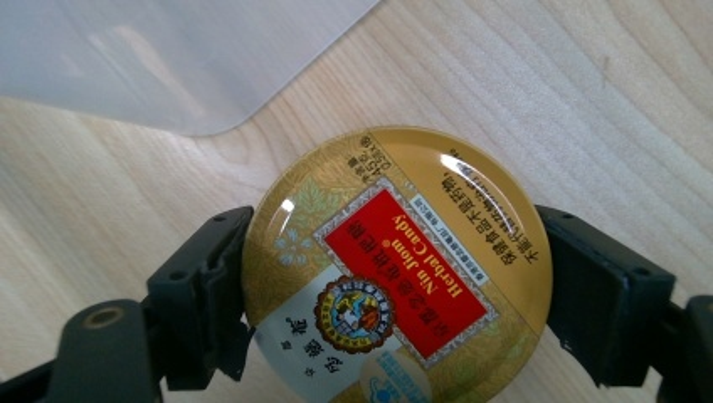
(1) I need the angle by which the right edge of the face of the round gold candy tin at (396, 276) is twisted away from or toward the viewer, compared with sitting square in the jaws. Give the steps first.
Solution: Normal (right, down, forward): (-0.01, 0.07, -1.00)
Line between the fingertips: (1.00, 0.01, 0.01)
Result: Toward the viewer by 1 deg.
